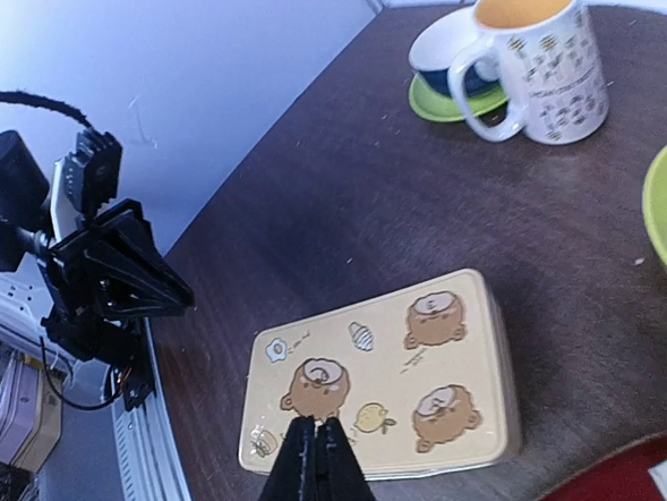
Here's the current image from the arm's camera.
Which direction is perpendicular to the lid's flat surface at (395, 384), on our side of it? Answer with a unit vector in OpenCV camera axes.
(-0.58, -0.48, -0.65)
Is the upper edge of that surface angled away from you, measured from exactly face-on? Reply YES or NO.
YES
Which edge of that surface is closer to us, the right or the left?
Right.
